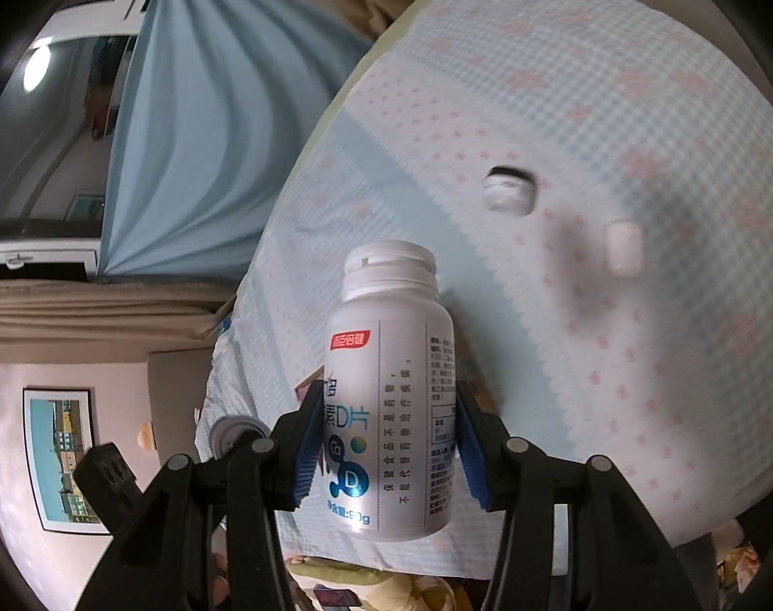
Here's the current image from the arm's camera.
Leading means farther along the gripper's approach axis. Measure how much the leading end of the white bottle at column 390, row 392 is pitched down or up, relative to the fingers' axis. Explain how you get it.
Ends: upper column 389, row 241; lower column 389, row 540
Axis, lower to upper (right, down, forward): x=0.00, y=-0.95, z=0.32
Fingers: x=0.00, y=-0.25, z=0.97
Result: 57° up
